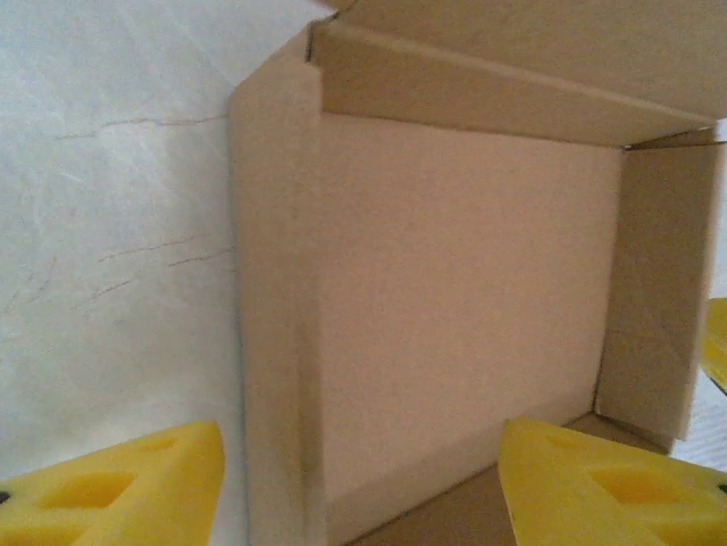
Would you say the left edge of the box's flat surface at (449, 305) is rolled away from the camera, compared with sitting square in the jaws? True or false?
False.
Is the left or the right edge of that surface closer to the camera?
Left.
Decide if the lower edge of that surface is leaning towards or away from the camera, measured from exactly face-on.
Away.
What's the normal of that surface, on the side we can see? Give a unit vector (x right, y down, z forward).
[0.59, 0.17, -0.79]
